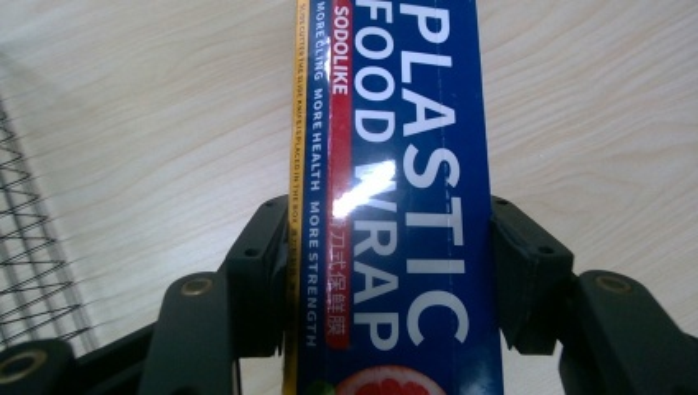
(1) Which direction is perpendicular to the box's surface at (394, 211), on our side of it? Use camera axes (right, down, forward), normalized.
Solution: x=0.09, y=-0.25, z=-0.96
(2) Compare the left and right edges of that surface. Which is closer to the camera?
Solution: The left edge
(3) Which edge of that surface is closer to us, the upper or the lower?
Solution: The lower edge
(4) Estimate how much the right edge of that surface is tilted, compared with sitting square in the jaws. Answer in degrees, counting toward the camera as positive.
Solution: -5
